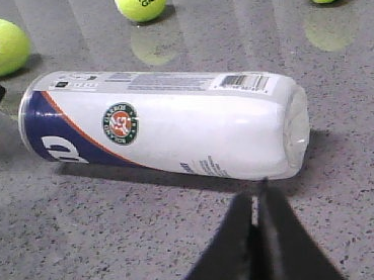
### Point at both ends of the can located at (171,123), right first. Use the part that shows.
(309,128) and (18,119)

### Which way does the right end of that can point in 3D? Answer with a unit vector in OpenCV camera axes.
x=0.89, y=0.04, z=-0.46

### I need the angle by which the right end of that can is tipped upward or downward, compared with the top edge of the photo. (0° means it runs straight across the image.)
downward by 2°

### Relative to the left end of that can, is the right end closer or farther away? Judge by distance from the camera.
closer

